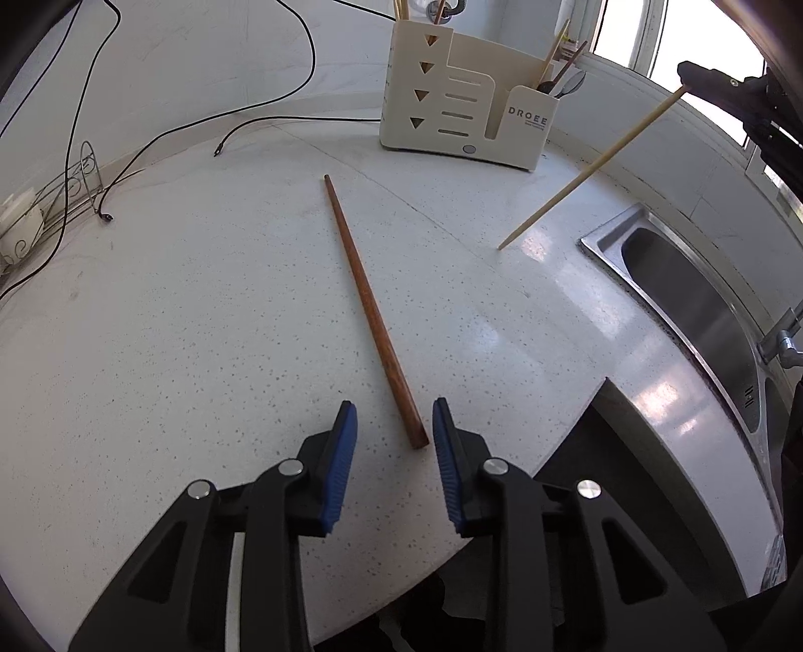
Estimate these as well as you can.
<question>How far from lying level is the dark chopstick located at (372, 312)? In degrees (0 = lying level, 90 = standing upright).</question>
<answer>0°</answer>
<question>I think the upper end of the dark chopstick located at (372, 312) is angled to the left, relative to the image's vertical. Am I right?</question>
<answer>yep</answer>
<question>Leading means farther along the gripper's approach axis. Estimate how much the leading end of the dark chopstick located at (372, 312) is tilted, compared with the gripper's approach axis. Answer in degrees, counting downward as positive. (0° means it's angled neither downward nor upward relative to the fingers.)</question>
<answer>-41</answer>
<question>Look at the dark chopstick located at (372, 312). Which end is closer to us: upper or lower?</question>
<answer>lower</answer>
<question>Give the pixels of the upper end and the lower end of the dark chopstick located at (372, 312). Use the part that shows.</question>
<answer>(325, 175) and (421, 448)</answer>
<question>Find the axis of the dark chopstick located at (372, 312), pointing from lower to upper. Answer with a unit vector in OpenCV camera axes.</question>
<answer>(-0.32, -0.77, 0.55)</answer>
